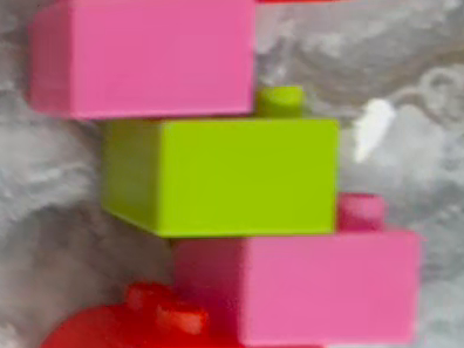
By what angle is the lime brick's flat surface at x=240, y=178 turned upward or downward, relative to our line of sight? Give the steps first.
Normal (right, down, forward): [0.44, 0.11, -0.89]
Result: 7° down

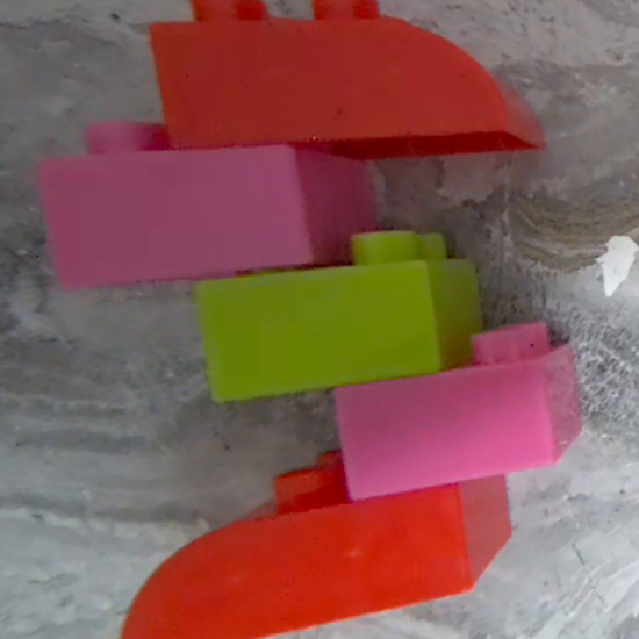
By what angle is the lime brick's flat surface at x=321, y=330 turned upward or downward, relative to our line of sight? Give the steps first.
Normal (right, down, forward): [-0.34, 0.07, -0.94]
Result: 5° down

